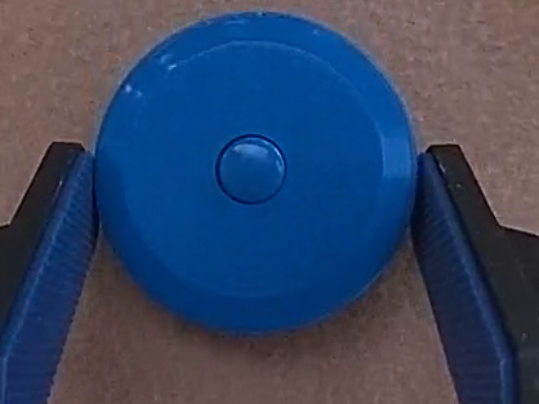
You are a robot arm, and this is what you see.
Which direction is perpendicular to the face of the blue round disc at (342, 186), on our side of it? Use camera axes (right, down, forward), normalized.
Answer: (-0.04, 0.06, -1.00)
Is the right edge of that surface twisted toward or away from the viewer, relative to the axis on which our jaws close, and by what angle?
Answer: 4 degrees toward
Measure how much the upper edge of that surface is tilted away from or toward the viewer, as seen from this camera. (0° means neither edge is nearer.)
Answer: 2 degrees toward
